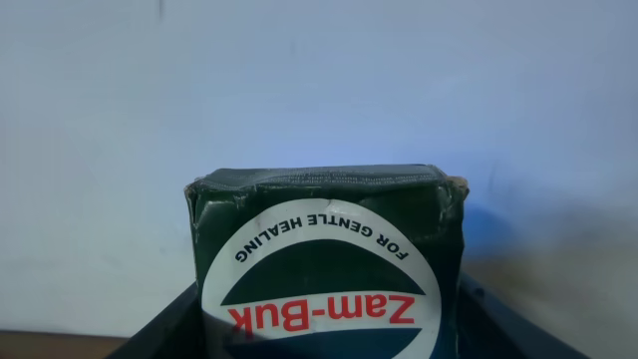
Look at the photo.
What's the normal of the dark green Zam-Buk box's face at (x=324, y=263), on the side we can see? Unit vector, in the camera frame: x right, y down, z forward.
(0.01, 0.13, -0.99)
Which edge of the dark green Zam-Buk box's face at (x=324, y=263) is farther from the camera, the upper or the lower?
The lower edge
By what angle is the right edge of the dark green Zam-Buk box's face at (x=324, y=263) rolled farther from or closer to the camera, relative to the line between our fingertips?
0 degrees
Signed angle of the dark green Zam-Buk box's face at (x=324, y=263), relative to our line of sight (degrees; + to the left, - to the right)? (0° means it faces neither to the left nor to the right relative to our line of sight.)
-1
